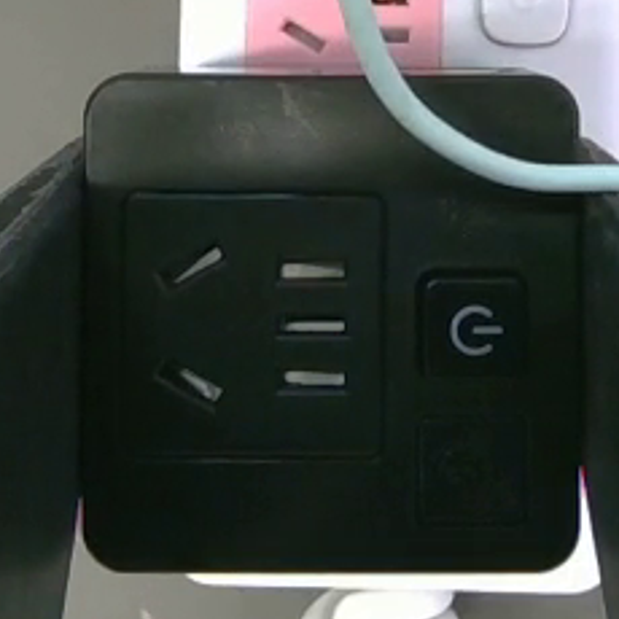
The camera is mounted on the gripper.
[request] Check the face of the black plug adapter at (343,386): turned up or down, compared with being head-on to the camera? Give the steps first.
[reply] Normal (right, down, forward): [-0.04, 0.26, -0.96]
Result: down
